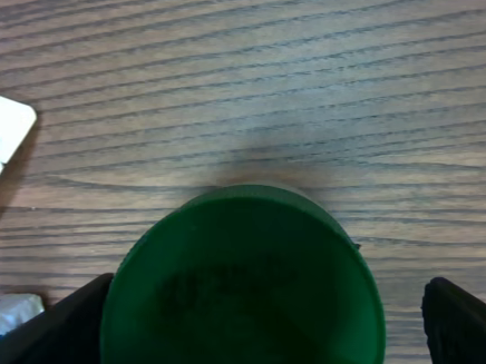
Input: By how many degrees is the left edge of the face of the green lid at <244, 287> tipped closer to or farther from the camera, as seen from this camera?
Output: Farther by 5°.
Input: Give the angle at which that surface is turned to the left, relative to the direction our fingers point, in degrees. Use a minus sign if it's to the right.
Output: -2
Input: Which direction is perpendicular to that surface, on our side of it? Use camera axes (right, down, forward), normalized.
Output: [-0.09, 0.01, -1.00]
